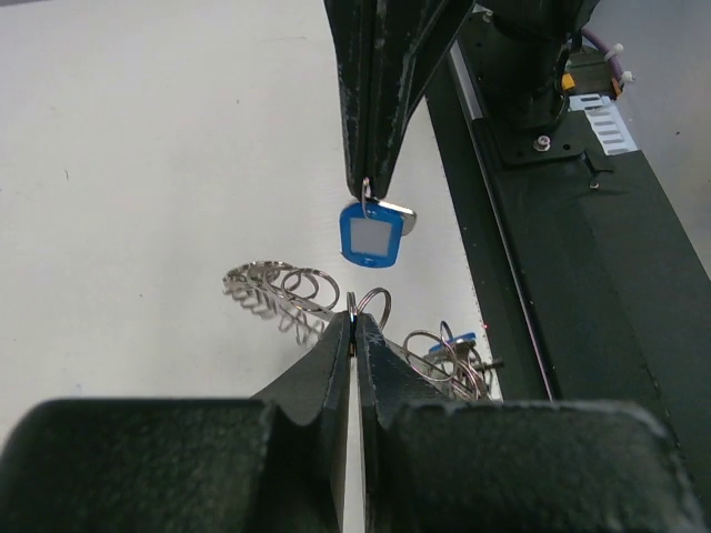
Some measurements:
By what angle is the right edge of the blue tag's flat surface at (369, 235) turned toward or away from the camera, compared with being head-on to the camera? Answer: toward by 8 degrees
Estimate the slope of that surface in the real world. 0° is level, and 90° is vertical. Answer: 75 degrees
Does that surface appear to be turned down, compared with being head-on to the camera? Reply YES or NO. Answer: YES
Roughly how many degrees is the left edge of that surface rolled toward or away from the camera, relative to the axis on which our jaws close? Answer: away by 7 degrees
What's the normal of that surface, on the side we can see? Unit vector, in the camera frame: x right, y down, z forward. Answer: x=-0.13, y=0.75, z=-0.65
